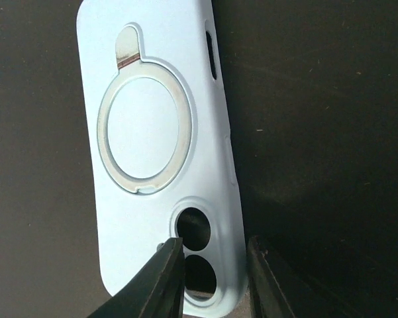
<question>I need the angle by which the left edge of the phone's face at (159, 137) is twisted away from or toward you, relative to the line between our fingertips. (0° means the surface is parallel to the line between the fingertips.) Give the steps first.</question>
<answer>Normal (right, down, forward): x=-0.53, y=0.03, z=-0.85
Line between the fingertips: x=1.00, y=-0.01, z=-0.06
Result: Away from me by 28°.</answer>
